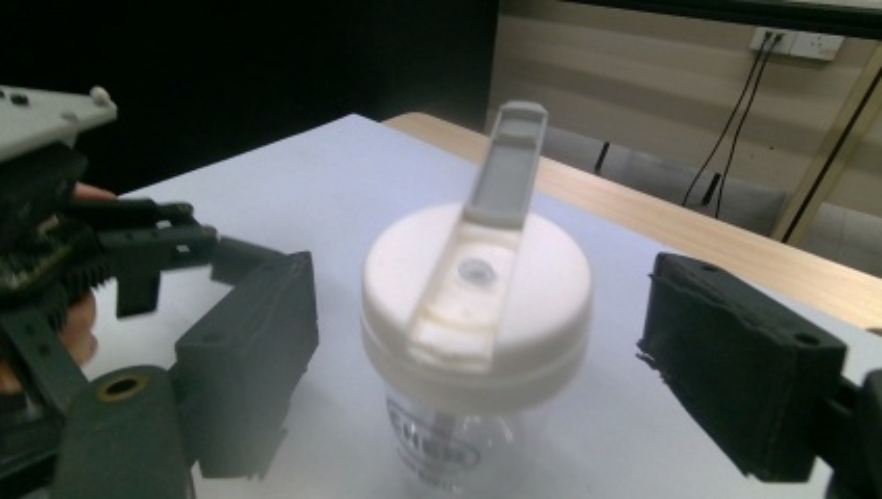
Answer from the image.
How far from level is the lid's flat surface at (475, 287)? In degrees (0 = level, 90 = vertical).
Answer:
4°
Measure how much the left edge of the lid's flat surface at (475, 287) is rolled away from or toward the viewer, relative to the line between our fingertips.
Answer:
away from the viewer by 5°
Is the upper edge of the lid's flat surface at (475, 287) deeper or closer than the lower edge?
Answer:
deeper
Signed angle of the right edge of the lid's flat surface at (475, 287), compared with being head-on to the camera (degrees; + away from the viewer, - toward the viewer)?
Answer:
-2
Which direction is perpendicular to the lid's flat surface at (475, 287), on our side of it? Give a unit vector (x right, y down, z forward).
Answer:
x=-0.07, y=-0.77, z=-0.64
